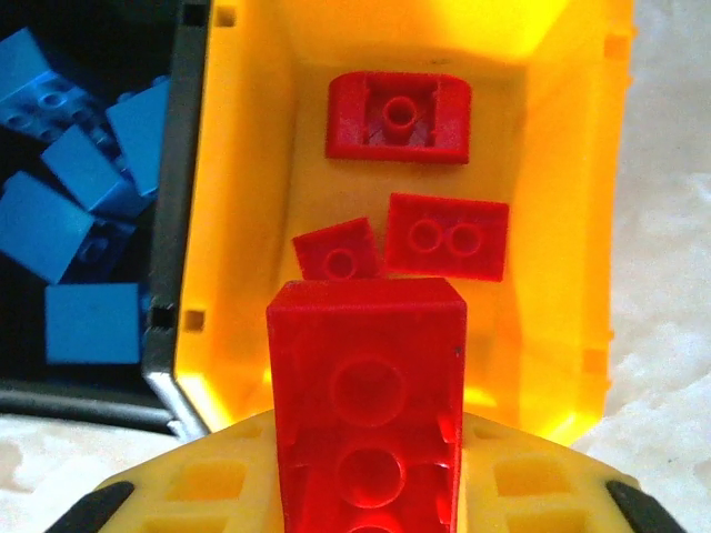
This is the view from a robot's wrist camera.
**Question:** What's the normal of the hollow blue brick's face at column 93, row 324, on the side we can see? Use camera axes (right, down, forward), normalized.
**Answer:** x=-0.05, y=-0.02, z=-1.00

